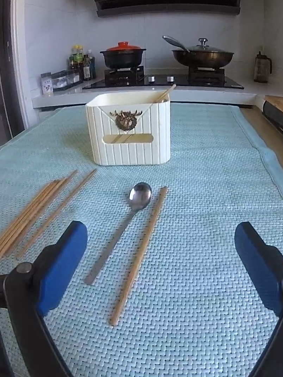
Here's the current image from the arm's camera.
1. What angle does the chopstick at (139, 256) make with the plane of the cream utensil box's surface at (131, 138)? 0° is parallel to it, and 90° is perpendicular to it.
77°
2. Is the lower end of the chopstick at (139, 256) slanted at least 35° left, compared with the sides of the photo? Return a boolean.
false
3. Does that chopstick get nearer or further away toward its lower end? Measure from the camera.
nearer
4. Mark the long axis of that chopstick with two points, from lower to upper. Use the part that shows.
(112, 325) and (165, 186)
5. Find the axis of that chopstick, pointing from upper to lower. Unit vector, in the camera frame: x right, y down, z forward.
x=-0.30, y=0.58, z=-0.76
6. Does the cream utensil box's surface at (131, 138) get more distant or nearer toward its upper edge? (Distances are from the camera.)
nearer
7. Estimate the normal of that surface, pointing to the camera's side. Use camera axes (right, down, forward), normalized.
x=-0.08, y=0.60, z=-0.80
